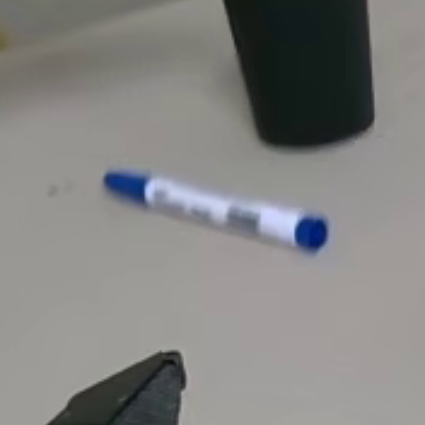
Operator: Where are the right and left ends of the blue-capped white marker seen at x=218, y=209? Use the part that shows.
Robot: x=327, y=237 and x=104, y=179
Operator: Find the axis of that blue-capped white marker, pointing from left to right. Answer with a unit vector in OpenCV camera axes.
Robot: (0.69, 0.18, -0.70)
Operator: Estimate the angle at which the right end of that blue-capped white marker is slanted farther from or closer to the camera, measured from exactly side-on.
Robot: closer to the camera by 45°
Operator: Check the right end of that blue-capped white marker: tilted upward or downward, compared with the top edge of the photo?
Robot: downward
